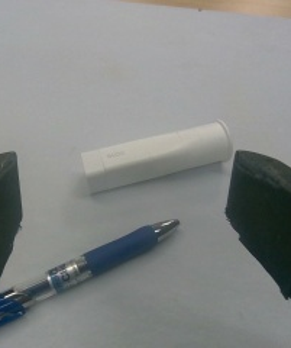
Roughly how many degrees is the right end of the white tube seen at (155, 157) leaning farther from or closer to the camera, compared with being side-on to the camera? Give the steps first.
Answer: Ends: right (230, 138); left (86, 175)
Axis, left to right (right, down, forward): [0.95, -0.25, 0.17]
Result: 13° farther from the camera
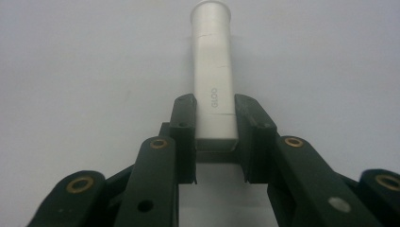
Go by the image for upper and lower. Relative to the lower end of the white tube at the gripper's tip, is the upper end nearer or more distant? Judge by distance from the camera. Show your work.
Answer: Ends: upper (208, 0); lower (217, 151)
Axis, lower to upper (right, down, forward): [-0.02, -0.92, 0.38]
Result: more distant
